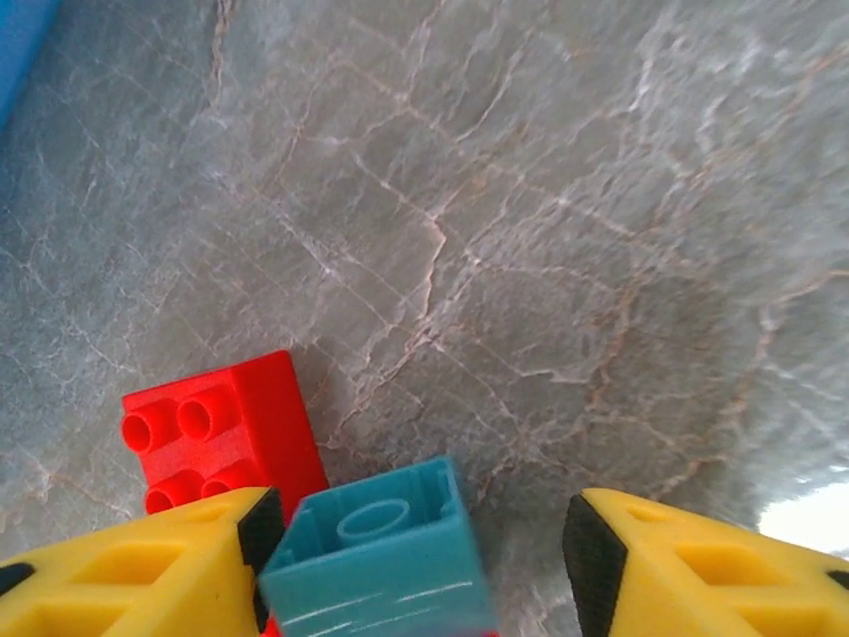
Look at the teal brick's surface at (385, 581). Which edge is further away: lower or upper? lower
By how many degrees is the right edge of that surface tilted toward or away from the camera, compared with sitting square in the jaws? away by 3°
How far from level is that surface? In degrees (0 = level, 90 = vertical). 22°
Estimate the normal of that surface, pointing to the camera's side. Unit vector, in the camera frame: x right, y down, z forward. x=0.04, y=0.13, z=-0.99
